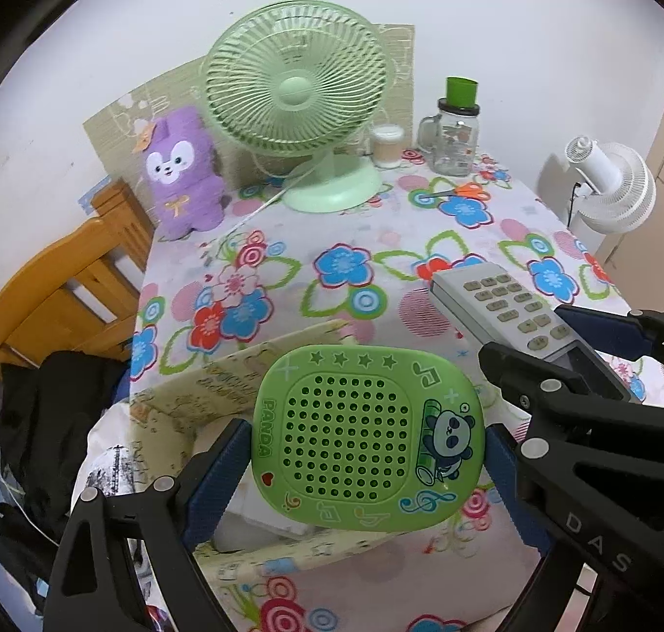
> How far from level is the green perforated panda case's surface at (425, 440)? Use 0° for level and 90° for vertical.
10°
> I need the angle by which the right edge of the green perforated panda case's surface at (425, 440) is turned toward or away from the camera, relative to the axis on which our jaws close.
toward by 2°
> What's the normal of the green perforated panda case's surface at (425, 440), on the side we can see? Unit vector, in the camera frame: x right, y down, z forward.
(-0.12, -0.39, -0.91)
